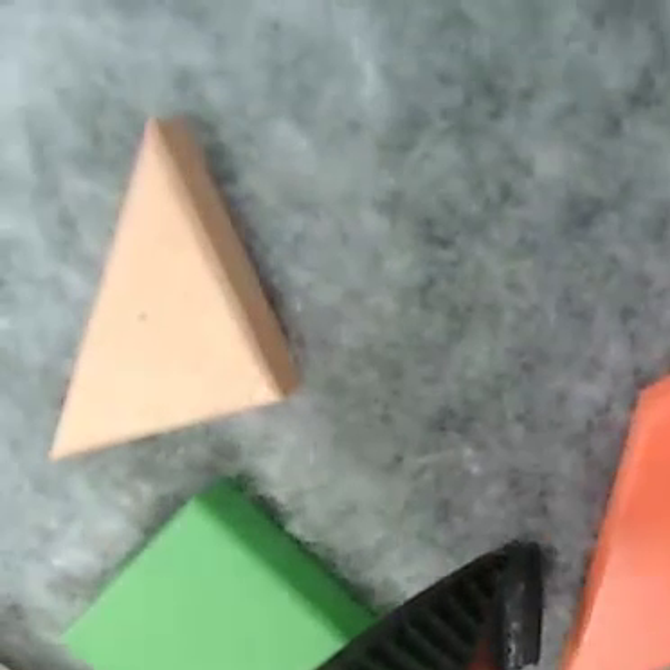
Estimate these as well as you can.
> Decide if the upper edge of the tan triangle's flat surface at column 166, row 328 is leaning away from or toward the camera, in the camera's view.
toward the camera
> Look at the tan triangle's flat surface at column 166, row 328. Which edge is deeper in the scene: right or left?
the left edge
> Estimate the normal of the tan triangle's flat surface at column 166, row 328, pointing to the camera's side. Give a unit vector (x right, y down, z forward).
[-0.37, 0.28, -0.89]
